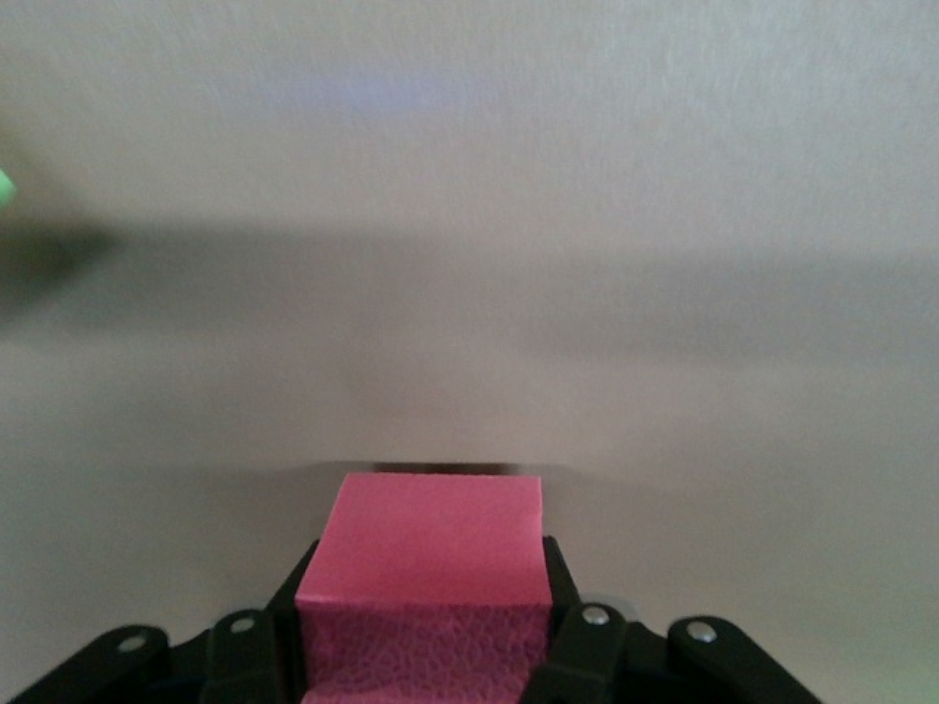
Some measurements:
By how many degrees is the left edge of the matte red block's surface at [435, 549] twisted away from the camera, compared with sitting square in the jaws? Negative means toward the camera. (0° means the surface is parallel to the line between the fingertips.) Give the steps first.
Normal (right, down, forward): (0.01, -0.96, -0.29)
Line between the fingertips: (1.00, -0.01, 0.00)
Result: -1
